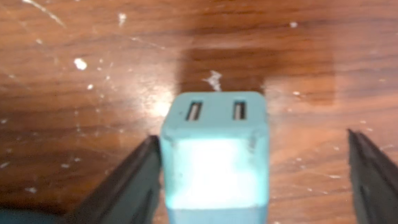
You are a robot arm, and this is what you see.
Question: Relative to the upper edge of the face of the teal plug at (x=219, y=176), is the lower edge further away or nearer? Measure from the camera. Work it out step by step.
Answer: Normal (right, down, forward): [-0.11, 0.50, -0.86]
Result: further away

